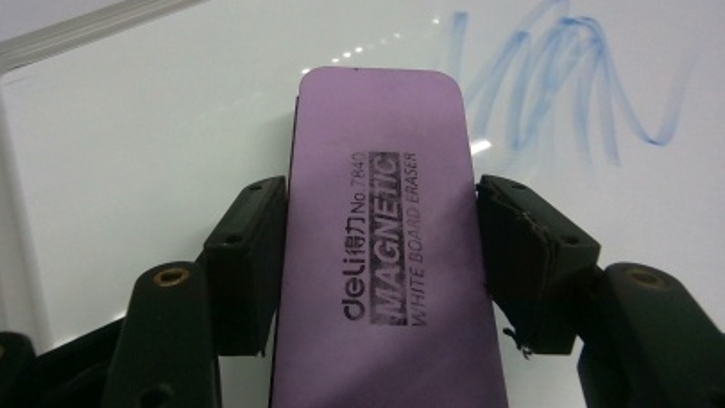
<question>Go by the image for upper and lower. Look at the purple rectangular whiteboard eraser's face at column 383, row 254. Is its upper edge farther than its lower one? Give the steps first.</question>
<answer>Normal (right, down, forward): [0.07, -0.42, -0.91]
Result: Yes</answer>
